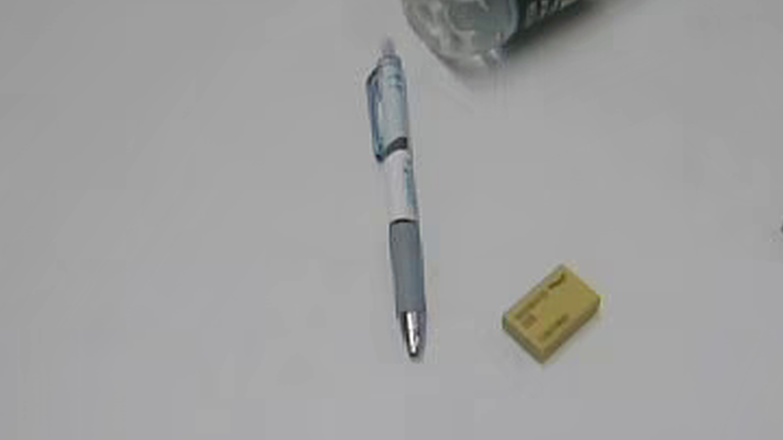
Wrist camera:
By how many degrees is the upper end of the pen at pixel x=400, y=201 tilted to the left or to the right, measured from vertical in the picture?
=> to the left by 7 degrees
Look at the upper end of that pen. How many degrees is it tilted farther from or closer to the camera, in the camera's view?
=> farther from the camera by 35 degrees
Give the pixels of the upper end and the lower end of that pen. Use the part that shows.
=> x=381, y=40 and x=418, y=358
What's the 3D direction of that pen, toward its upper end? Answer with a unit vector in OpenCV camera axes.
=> x=-0.09, y=-0.84, z=0.54
